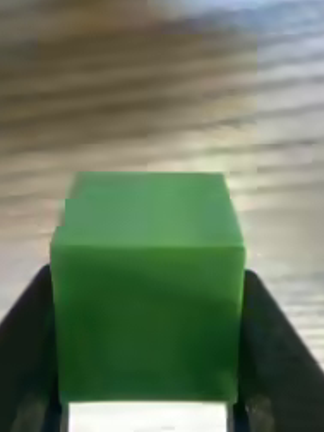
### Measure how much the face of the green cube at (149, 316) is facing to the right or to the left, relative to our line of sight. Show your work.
Normal (right, down, forward): [0.03, 0.37, -0.93]
Result: 1° to the right.

